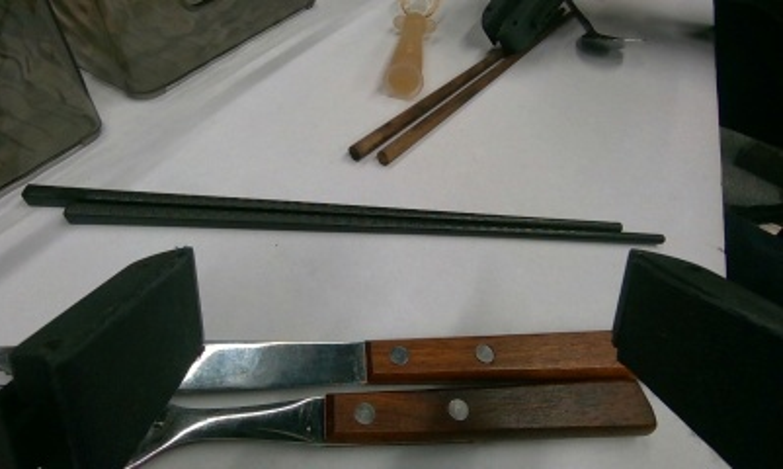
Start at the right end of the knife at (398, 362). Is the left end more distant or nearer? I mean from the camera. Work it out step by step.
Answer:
Ends: left (182, 368); right (627, 354)
Axis, right to left (right, down, forward): [-0.99, 0.01, -0.12]
Result: nearer
